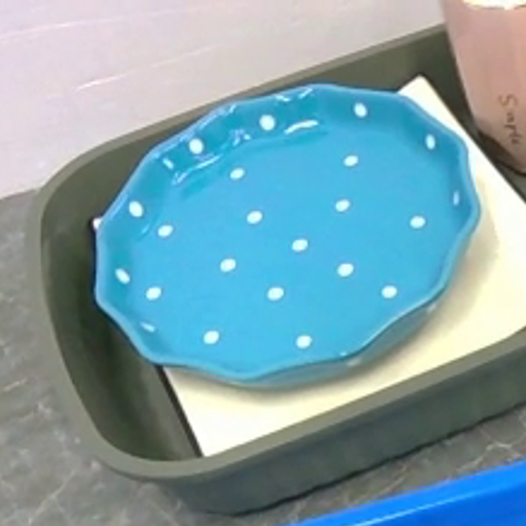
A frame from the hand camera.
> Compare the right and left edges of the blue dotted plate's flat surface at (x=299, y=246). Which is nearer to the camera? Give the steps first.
Normal (right, down, forward): [-0.36, -0.66, -0.66]
Result: Right.
